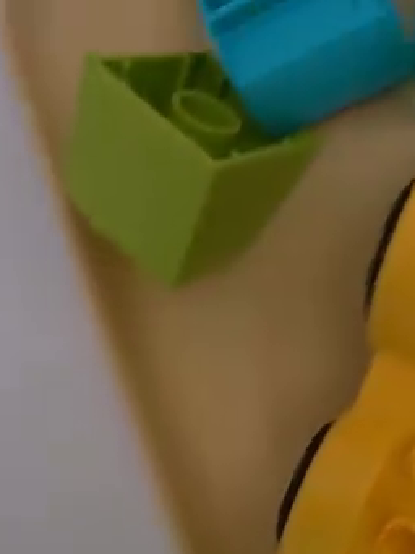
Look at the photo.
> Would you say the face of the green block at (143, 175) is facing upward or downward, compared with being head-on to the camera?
down
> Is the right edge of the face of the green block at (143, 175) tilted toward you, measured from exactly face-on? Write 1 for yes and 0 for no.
1
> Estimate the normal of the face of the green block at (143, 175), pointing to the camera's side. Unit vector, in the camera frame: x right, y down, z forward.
(-0.64, 0.33, -0.69)
